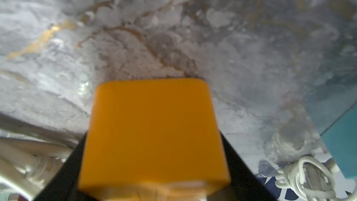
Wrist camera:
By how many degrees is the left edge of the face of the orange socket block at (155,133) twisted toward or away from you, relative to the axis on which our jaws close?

2° toward me

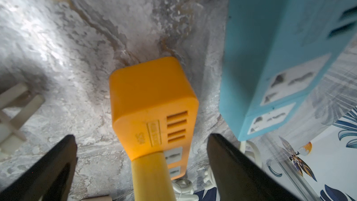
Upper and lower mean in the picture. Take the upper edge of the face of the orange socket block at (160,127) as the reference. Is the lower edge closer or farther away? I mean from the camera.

farther away

